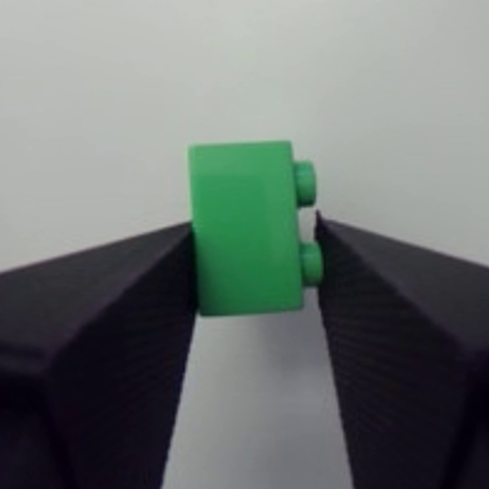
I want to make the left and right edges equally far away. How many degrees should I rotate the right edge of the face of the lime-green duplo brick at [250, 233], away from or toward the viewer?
0°.
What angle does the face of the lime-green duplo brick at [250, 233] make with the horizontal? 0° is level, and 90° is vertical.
15°.
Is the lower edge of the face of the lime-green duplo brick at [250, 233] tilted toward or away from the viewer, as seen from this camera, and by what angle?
Away by 4°.
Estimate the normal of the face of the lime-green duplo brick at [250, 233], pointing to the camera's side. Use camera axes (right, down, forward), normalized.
x=-0.01, y=0.09, z=-1.00
